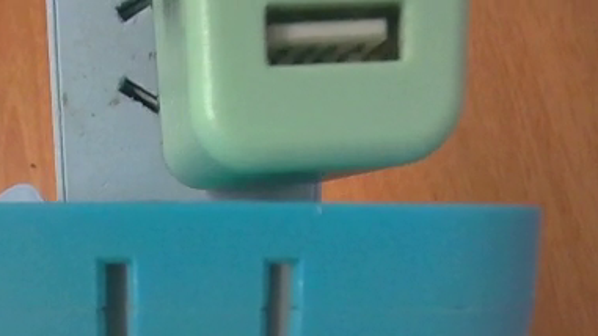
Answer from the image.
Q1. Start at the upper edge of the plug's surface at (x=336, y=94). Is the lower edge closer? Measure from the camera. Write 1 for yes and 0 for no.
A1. 1

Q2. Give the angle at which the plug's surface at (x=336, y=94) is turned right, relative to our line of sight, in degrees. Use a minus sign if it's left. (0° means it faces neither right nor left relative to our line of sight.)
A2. 18

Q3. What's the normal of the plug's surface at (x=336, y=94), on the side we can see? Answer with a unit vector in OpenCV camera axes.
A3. (0.26, -0.10, -0.96)

